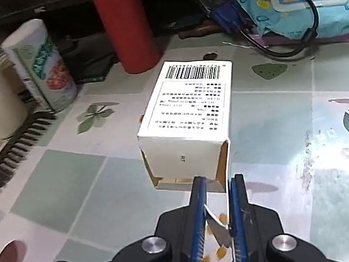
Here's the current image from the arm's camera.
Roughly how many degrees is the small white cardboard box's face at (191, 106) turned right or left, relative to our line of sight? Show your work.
Normal (right, down, forward): x=-0.13, y=-0.69, z=-0.71
Result: 8 deg left
